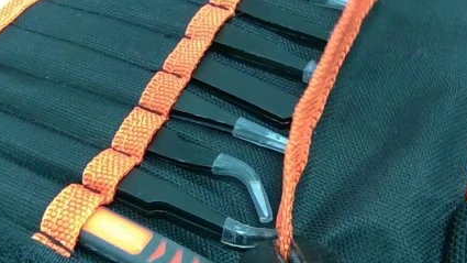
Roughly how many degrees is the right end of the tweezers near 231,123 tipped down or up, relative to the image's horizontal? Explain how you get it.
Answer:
Ends: right 286,145; left 175,101
Result: Down by 21 degrees.
